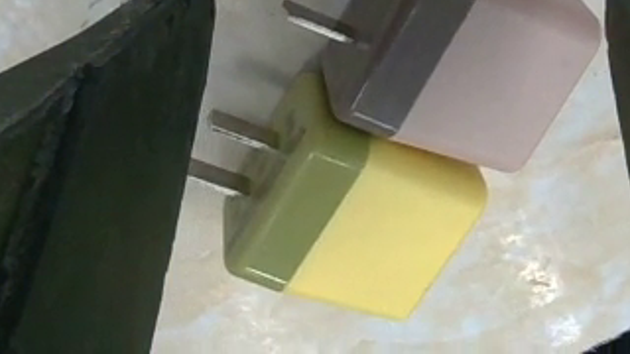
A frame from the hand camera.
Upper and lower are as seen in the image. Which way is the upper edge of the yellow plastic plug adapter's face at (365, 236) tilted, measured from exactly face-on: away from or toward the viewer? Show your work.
Normal (right, down, forward): [0.11, 0.62, -0.78]
Result: toward
